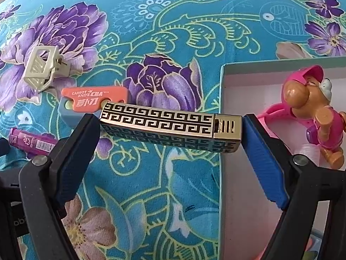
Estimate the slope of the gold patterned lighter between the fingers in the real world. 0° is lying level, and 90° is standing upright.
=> 6 degrees
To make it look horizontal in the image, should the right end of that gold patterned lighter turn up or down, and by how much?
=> turn it 10 degrees up
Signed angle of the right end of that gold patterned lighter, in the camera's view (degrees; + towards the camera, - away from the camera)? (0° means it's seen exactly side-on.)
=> 6
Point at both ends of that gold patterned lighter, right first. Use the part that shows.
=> (241, 138) and (100, 113)
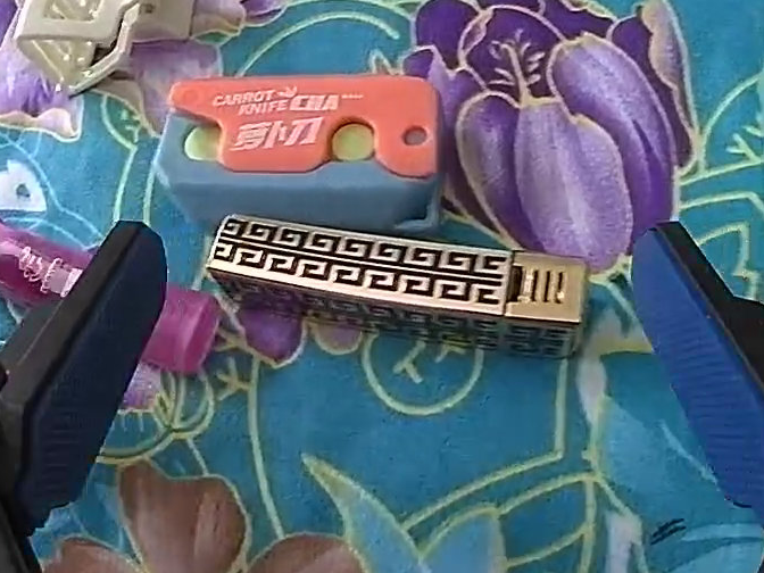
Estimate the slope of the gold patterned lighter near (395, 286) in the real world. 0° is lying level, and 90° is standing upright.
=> 1 degree
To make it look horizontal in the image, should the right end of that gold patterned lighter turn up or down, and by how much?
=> turn it 10 degrees up
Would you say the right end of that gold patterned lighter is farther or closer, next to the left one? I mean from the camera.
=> closer
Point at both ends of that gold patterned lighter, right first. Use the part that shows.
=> (583, 312) and (209, 249)
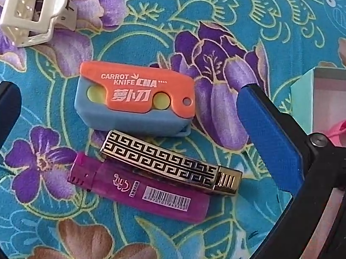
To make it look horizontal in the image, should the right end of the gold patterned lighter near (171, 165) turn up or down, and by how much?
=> turn it 19 degrees up
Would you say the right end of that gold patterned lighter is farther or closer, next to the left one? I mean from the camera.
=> farther
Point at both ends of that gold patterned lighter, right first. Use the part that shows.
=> (239, 186) and (105, 138)
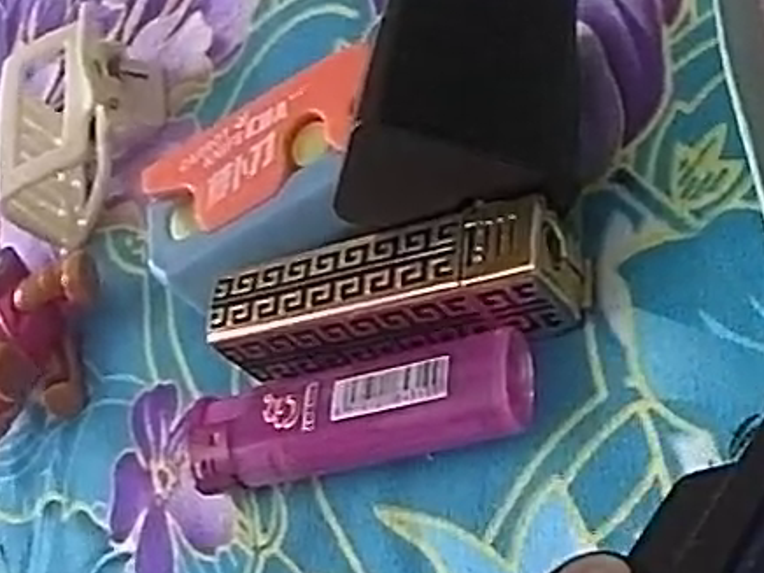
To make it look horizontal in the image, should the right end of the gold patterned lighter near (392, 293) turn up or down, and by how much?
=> turn it 14 degrees down
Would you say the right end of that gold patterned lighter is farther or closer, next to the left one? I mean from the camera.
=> closer
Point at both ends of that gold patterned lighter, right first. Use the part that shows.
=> (579, 245) and (207, 339)
